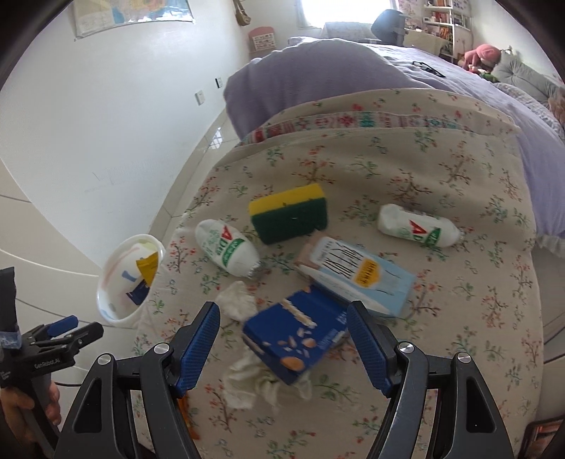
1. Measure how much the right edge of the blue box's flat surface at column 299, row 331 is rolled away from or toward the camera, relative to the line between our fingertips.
away from the camera by 17 degrees
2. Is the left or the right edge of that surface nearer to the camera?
the left edge
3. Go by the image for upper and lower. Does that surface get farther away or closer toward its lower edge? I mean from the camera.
closer
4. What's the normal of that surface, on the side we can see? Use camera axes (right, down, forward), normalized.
[0.29, -0.86, -0.43]
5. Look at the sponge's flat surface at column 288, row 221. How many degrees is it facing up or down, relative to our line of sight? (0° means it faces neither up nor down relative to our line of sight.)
down by 49 degrees
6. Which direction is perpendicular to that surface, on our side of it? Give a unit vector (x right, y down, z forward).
[0.16, 0.76, -0.62]
